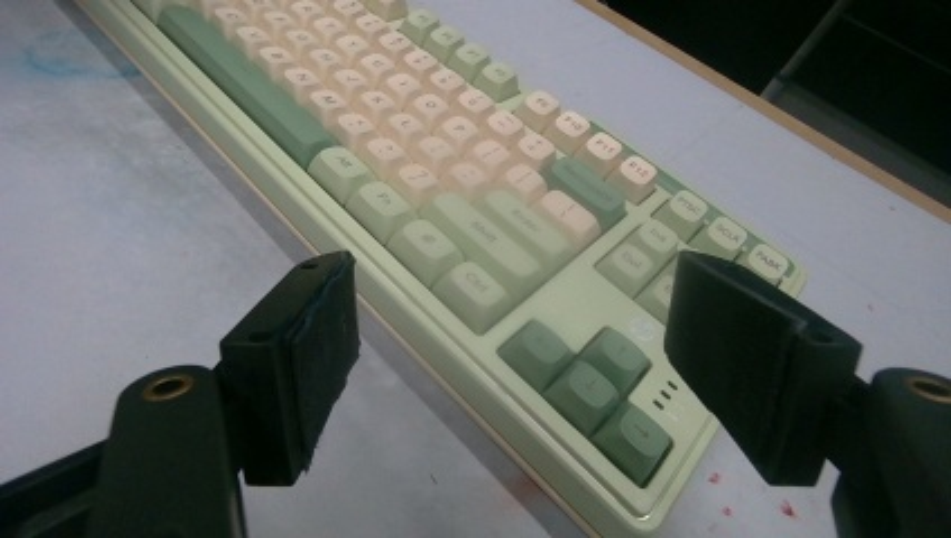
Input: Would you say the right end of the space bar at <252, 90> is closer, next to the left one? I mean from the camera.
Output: Yes
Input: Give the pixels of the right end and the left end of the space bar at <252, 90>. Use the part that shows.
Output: <324, 156> and <164, 9>
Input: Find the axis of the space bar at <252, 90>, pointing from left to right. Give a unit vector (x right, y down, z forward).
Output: x=0.71, y=0.63, z=-0.32
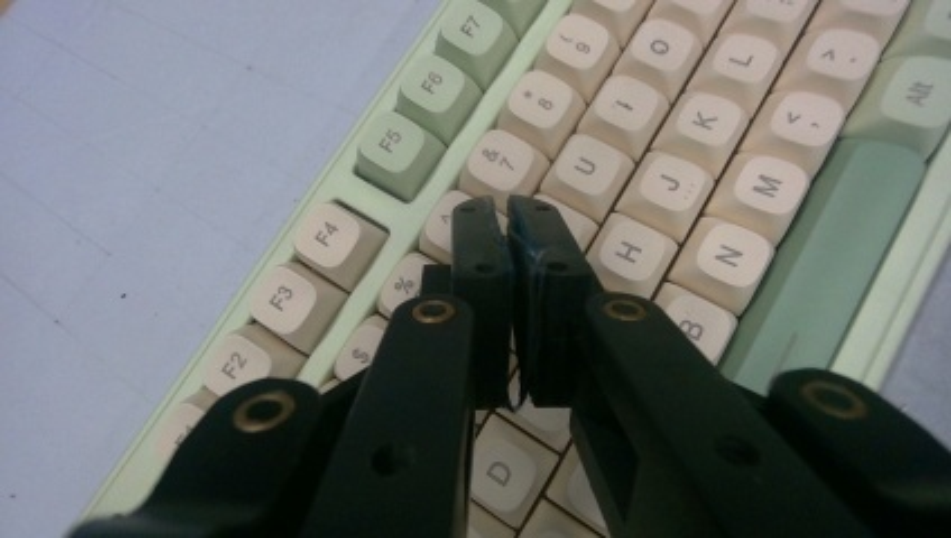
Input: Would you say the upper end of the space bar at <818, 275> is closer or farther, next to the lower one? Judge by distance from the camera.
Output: Farther
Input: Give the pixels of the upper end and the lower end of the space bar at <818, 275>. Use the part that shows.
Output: <892, 145> and <754, 390>
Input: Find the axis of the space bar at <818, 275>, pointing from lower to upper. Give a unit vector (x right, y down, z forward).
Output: x=0.55, y=-0.82, z=0.13
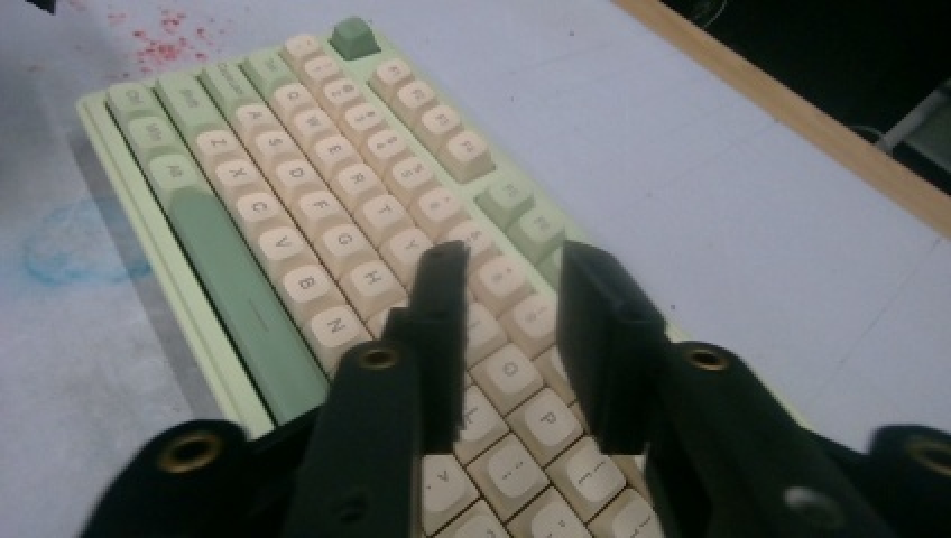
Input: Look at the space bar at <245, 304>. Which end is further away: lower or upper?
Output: Upper
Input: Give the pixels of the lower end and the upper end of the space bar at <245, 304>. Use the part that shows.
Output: <306, 411> and <181, 190>
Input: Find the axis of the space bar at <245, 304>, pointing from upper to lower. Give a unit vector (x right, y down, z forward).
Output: x=0.60, y=0.71, z=-0.38
